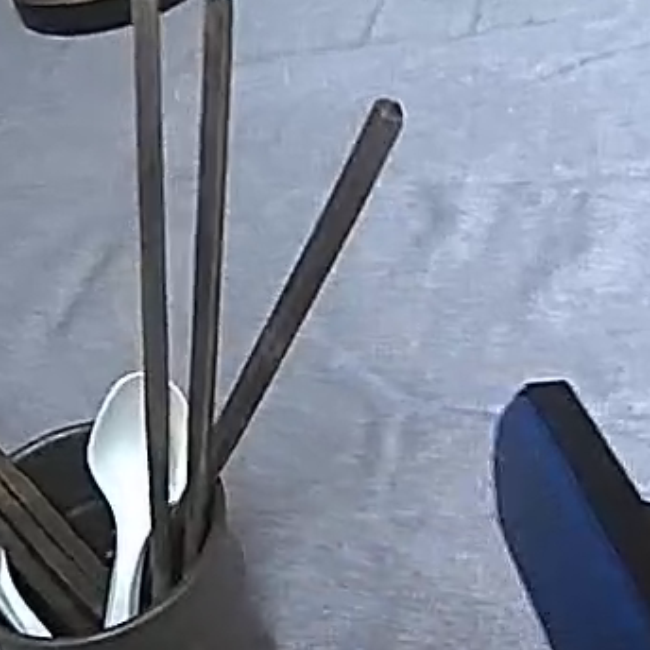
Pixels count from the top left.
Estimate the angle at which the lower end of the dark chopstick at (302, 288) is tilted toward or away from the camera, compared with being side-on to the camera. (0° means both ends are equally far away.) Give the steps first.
Ends: lower (205, 472); upper (394, 101)
Axis, upper to lower (right, down, forward): [-0.39, 0.72, 0.57]
Result: Away from the camera by 35°.
